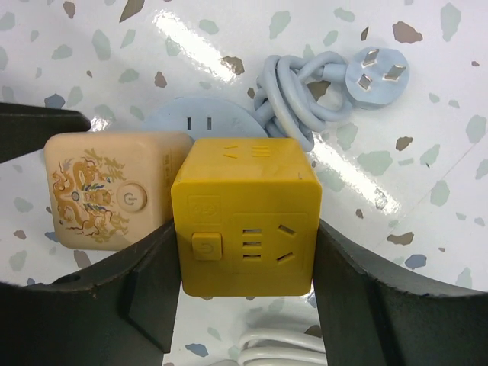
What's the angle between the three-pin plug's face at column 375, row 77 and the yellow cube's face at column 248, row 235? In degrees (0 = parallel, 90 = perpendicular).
14 degrees
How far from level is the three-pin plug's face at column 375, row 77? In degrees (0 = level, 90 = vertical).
7 degrees
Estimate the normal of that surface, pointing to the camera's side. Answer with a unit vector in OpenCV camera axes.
[-0.02, 0.06, -1.00]
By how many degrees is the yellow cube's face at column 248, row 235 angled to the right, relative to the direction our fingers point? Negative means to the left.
1
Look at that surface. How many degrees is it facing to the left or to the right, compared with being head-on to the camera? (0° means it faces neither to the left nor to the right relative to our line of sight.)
0 degrees
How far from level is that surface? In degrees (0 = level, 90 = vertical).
9 degrees
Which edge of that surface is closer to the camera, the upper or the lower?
upper
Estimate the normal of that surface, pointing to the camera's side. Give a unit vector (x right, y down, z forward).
[-0.01, 0.31, -0.95]
